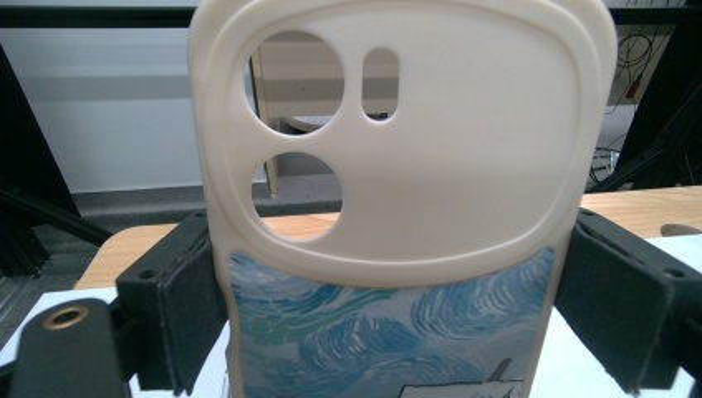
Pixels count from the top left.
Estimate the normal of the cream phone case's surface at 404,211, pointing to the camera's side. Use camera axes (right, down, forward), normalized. (0.04, 0.29, -0.96)
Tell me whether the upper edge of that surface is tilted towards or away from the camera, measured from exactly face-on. Towards the camera
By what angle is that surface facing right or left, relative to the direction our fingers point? 2° right
